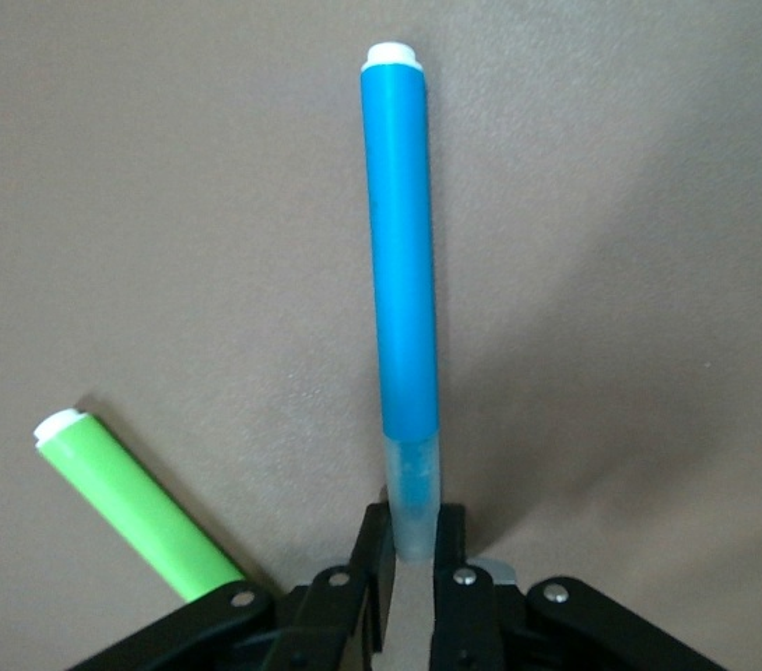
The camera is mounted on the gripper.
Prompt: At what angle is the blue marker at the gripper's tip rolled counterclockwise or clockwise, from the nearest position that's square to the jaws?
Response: 1° counterclockwise

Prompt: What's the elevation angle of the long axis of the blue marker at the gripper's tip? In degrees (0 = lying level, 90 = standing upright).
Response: 2°

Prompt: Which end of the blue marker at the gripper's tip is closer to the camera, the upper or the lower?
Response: upper

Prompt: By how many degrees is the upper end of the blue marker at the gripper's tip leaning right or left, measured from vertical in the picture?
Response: 3° left

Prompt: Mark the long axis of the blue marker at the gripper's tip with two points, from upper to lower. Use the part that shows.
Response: (392, 42) and (416, 560)

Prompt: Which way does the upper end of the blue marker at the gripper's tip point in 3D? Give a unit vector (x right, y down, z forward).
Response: [-0.05, -0.98, -0.19]

